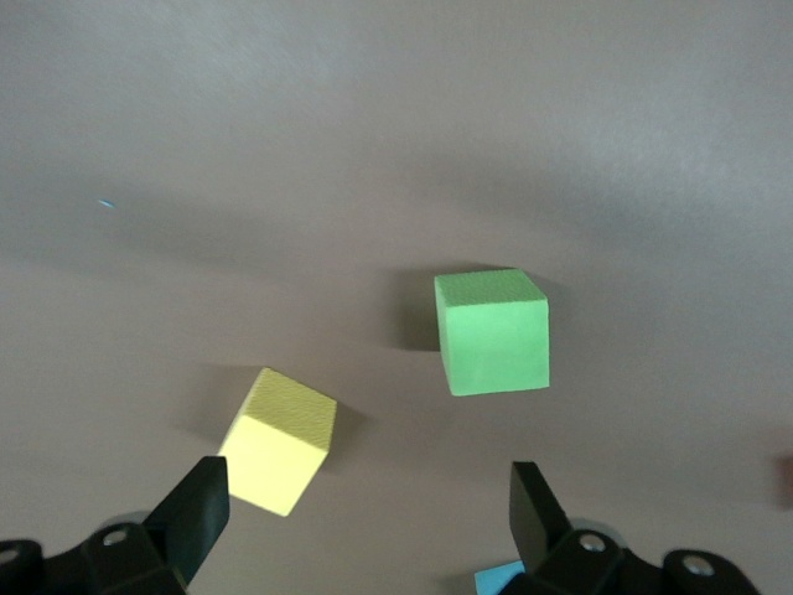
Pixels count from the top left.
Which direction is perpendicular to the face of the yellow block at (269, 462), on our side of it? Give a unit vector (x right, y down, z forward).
(0.05, 0.34, -0.94)
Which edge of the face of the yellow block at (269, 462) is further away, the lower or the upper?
the lower edge
